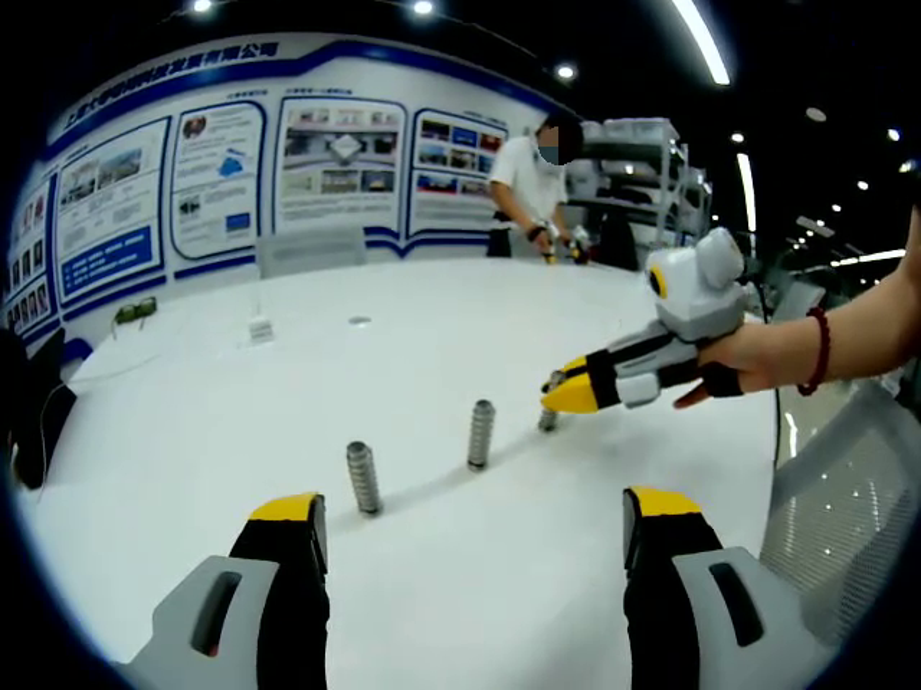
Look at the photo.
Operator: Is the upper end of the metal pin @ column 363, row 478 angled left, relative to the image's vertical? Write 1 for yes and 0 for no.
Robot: 1
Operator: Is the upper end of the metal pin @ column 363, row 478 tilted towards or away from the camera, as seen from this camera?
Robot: towards
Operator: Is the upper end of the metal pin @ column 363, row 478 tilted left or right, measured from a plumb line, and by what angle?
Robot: 1° right
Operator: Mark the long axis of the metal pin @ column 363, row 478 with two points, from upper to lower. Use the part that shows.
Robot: column 356, row 441 and column 372, row 514
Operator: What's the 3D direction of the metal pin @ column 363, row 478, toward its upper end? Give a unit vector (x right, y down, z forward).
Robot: [0.06, -0.93, -0.37]
